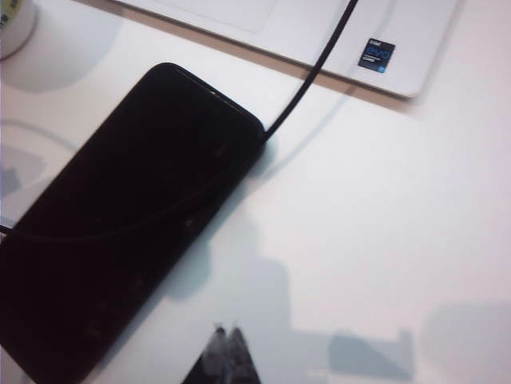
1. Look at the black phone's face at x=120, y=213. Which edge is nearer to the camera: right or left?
right
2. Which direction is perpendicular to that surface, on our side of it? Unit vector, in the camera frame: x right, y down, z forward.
[-0.13, -0.23, -0.96]
